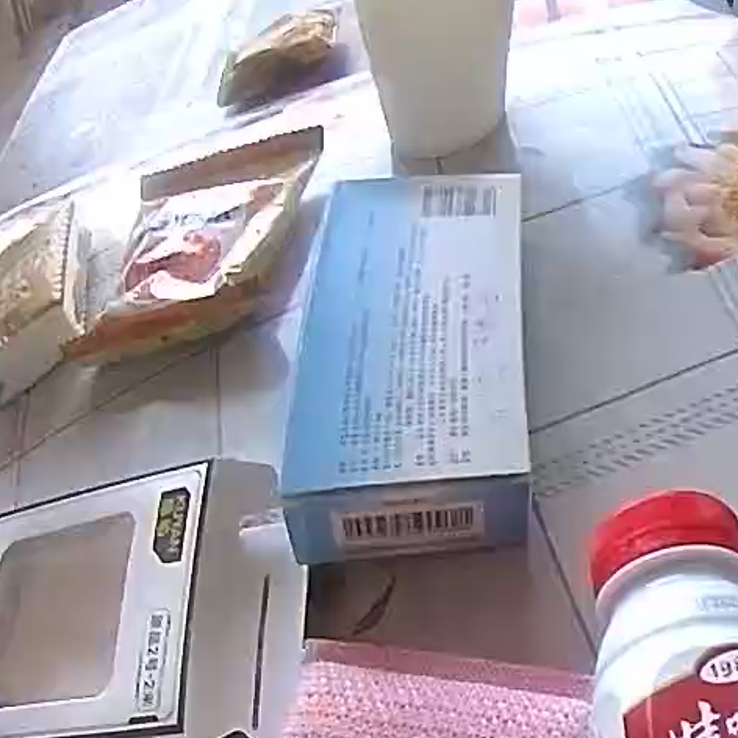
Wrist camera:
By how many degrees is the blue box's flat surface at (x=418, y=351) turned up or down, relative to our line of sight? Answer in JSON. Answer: {"direction": "up", "degrees": 45}
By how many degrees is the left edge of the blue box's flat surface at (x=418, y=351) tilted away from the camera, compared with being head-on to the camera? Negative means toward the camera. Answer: 3
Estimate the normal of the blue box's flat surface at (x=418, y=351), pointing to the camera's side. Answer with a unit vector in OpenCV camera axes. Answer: (-0.08, -0.70, -0.71)
